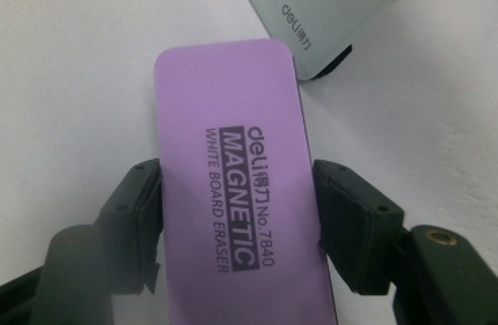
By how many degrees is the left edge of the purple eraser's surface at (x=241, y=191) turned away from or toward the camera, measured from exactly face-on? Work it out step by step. Normal (right, down, forward): [0.10, -0.18, -0.98]
Result: 5° toward.
